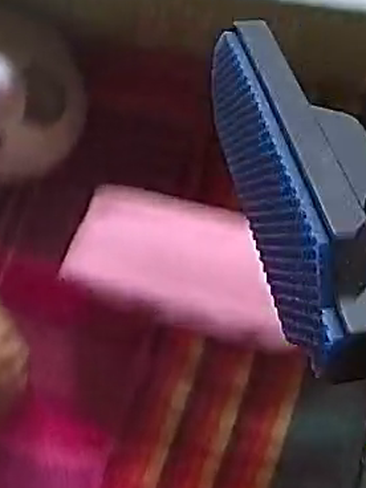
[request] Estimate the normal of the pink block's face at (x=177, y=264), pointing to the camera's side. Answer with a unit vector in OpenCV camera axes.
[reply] x=-0.17, y=-0.20, z=-0.96
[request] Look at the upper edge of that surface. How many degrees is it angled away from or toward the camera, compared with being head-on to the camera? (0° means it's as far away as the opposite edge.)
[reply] 11° away.
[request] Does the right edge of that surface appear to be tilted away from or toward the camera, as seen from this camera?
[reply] Toward.
